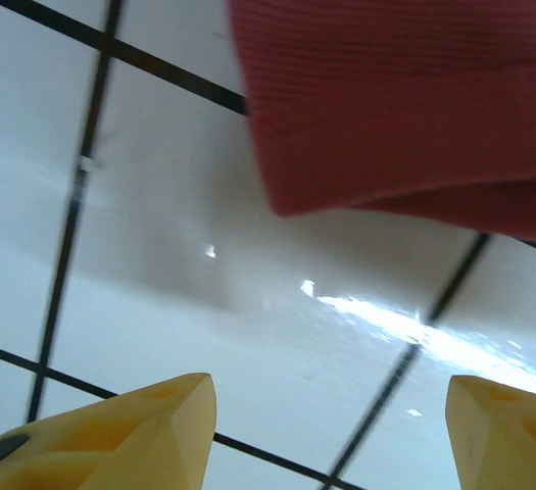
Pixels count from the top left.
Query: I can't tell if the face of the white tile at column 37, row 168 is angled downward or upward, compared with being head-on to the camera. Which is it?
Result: down
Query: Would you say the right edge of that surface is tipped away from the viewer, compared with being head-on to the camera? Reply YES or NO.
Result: NO
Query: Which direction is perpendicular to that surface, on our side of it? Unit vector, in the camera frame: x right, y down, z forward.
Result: [-0.20, 0.35, -0.91]
